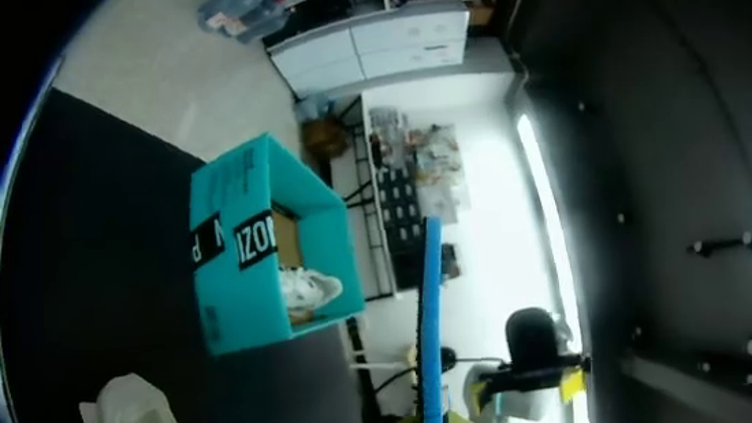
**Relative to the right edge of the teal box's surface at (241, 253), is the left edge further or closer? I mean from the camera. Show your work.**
Normal (right, down, forward): x=-0.20, y=-0.23, z=-0.95
Result: further

